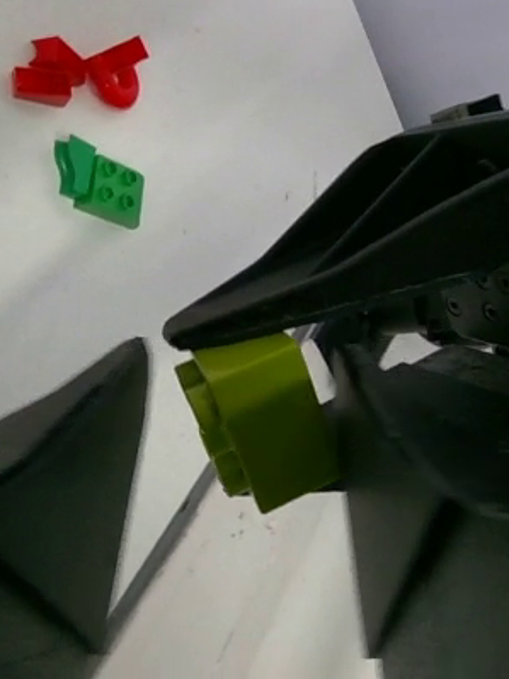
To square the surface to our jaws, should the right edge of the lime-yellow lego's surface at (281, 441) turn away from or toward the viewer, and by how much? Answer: Turn it toward the viewer by 20°.
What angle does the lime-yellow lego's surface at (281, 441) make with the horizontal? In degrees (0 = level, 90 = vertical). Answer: 38°.
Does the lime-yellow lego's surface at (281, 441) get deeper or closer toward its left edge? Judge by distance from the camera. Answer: Closer.
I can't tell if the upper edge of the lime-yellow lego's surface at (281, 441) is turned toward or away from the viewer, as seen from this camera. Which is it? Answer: Toward the viewer.
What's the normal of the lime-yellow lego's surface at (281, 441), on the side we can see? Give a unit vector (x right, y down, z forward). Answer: [0.32, 0.31, -0.90]
